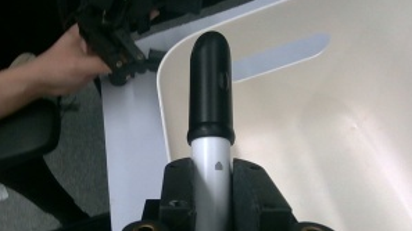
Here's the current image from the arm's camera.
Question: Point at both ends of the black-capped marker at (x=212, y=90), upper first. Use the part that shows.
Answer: (x=211, y=31) and (x=212, y=144)

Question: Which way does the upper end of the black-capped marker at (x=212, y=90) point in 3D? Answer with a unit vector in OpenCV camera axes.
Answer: x=-0.01, y=-0.91, z=0.42

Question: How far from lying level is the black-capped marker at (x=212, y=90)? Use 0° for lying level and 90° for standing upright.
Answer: 9 degrees.

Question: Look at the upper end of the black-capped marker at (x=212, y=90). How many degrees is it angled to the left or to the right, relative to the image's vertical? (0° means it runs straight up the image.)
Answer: 1 degree left.

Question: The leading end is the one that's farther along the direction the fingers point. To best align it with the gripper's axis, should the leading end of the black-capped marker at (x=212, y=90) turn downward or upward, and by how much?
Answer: Turn it 56 degrees down.

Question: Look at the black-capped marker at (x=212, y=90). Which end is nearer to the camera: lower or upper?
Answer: Lower.

